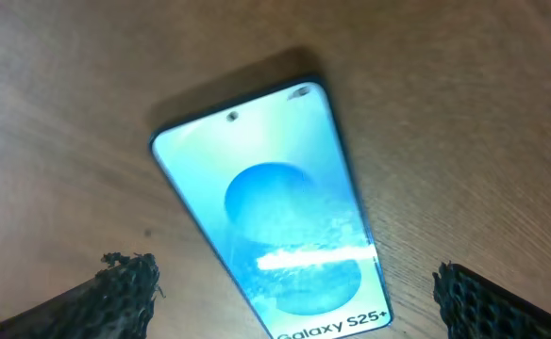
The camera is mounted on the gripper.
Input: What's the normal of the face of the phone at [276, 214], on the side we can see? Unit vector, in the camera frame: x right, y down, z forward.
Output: x=-0.03, y=0.46, z=-0.89
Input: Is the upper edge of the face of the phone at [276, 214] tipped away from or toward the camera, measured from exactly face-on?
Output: toward
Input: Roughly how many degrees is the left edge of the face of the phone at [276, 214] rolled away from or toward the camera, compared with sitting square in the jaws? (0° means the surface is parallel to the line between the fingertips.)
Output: 3° toward
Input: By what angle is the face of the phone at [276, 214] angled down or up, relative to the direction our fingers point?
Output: 1° down
